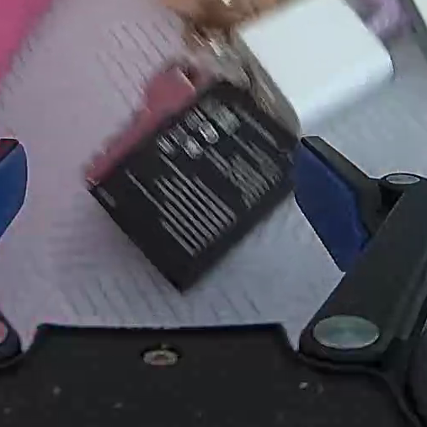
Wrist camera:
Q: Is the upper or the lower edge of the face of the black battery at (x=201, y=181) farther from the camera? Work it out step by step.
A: Normal (right, down, forward): (-0.05, -0.32, -0.95)
Result: the upper edge
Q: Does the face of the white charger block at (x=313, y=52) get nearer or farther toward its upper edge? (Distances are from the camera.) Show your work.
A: Normal (right, down, forward): (-0.06, -0.30, -0.95)
Result: farther
